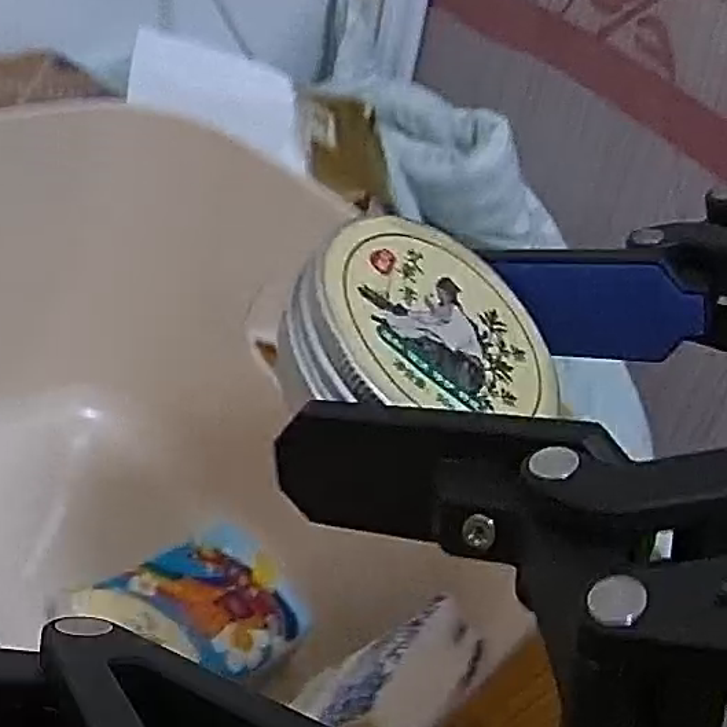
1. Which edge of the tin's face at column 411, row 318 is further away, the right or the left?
right
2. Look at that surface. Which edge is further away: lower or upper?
upper
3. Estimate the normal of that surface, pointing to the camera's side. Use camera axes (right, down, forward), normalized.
[0.48, -0.58, -0.65]
